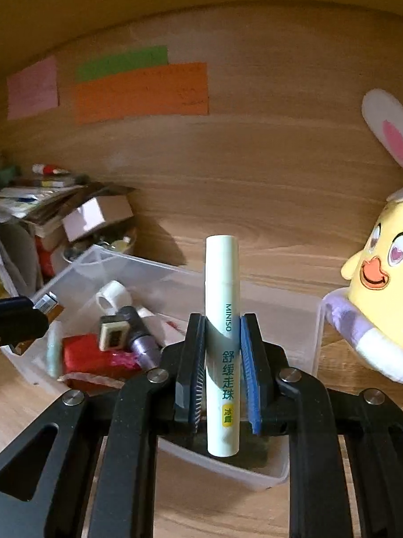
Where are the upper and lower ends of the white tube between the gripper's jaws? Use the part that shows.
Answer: (222, 235) and (224, 456)
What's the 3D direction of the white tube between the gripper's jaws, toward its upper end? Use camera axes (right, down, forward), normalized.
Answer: (0.01, -0.98, 0.21)
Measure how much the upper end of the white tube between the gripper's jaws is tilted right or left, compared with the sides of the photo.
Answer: 1° left.
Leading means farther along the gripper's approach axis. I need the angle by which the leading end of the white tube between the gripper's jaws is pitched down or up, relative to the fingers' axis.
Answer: 60° up.
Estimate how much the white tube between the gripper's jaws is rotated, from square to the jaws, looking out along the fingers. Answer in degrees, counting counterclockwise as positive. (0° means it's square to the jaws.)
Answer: 1
